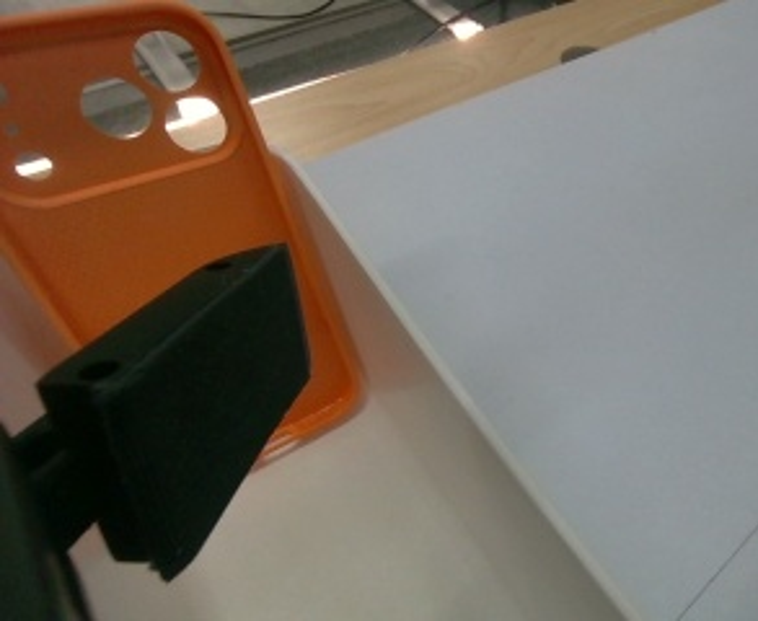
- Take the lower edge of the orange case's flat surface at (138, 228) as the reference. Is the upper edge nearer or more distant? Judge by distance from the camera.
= nearer
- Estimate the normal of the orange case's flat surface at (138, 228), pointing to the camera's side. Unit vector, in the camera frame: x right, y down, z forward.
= [0.28, 0.29, -0.92]
